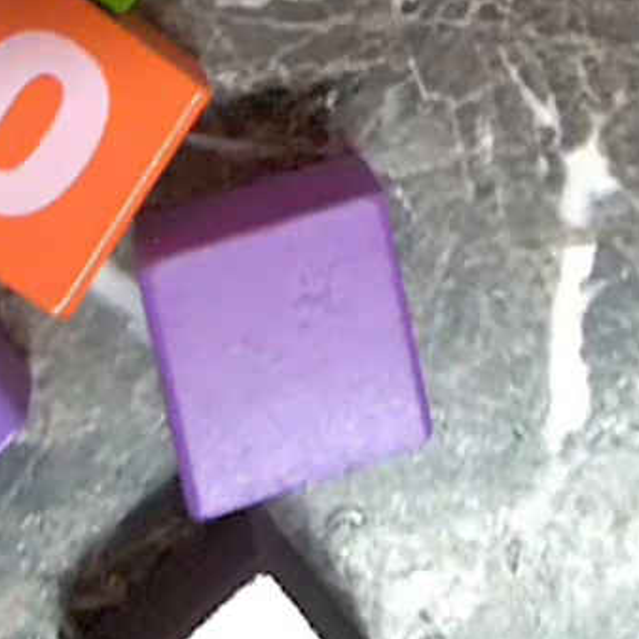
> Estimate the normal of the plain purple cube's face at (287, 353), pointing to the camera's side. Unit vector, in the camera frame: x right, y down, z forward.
x=0.18, y=0.37, z=-0.91
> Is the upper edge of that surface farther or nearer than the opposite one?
nearer
